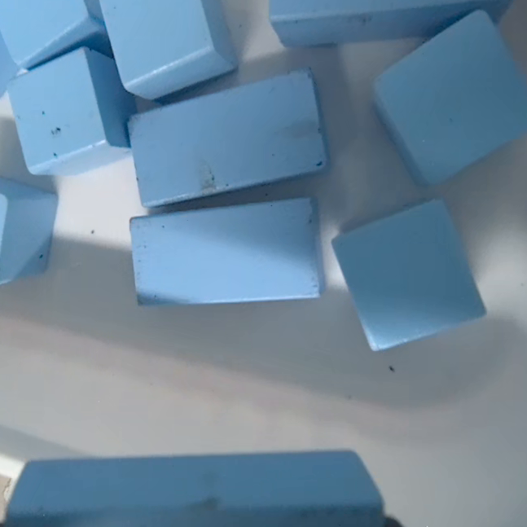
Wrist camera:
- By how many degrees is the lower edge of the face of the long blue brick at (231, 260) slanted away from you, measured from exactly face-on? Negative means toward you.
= 6
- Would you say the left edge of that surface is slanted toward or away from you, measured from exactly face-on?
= away
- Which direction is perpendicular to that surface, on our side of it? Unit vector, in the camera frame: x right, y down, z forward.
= (-0.16, 0.11, -0.98)
